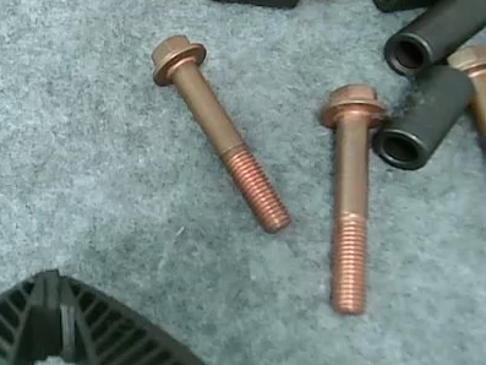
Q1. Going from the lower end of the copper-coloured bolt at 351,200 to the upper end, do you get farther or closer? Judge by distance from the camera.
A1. farther

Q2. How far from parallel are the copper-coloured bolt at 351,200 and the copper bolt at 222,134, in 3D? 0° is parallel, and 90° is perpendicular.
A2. 36 deg

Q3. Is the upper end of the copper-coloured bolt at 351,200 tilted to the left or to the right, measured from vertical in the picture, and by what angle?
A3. 2 deg right

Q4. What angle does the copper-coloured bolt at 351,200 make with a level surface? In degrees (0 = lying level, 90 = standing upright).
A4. 5 deg

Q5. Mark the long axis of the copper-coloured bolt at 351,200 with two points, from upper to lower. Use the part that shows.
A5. 355,85 and 348,314

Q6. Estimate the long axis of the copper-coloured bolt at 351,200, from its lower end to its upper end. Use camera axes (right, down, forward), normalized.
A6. [0.08, -0.93, 0.36]

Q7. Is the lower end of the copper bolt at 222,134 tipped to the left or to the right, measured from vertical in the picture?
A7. right

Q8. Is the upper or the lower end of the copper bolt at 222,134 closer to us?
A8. lower

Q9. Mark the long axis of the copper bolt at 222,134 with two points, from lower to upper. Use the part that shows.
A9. 282,228 and 164,40

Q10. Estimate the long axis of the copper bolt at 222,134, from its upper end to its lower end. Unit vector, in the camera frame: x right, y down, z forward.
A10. [0.51, 0.84, -0.19]

